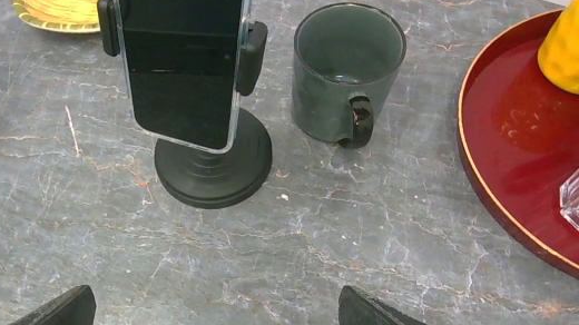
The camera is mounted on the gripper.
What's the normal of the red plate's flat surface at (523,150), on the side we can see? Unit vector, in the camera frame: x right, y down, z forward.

x=0.10, y=-0.53, z=-0.84

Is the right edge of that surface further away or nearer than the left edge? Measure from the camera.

Further away

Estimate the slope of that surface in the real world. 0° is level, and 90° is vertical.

3 degrees

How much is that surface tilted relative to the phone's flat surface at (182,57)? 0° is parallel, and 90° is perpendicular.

80 degrees

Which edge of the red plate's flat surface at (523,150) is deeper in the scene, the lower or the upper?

Upper

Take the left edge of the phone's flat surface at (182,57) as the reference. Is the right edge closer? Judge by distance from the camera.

Yes

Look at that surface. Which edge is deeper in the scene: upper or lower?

Lower

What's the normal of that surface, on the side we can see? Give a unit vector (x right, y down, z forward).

x=-0.22, y=0.70, z=-0.68

